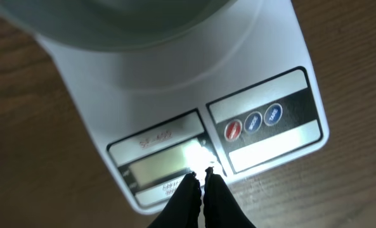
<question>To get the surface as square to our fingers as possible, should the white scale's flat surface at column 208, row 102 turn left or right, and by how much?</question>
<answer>turn it left by 3 degrees</answer>
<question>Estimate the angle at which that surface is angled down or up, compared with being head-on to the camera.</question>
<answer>down by 10 degrees</answer>
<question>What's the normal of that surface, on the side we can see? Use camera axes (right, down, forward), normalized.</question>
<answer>x=-0.03, y=0.22, z=-0.97</answer>
